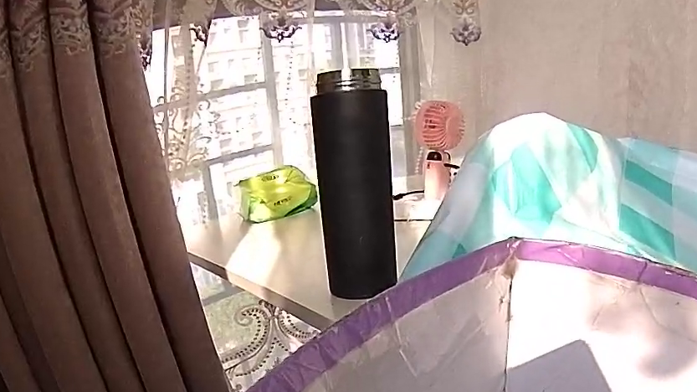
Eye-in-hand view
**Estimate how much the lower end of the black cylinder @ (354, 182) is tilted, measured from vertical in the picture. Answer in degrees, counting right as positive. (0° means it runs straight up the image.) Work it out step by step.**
Ends: lower (362, 298); upper (348, 69)
Result: 3

